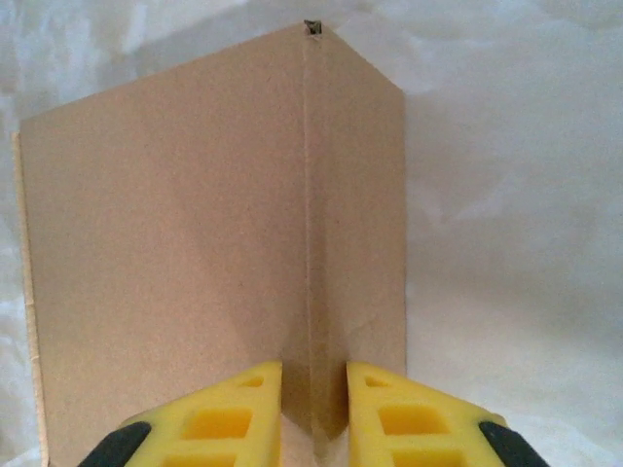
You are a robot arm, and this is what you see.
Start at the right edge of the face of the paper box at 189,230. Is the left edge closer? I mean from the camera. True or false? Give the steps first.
Normal (right, down, forward): (-0.52, 0.07, -0.85)
Result: False
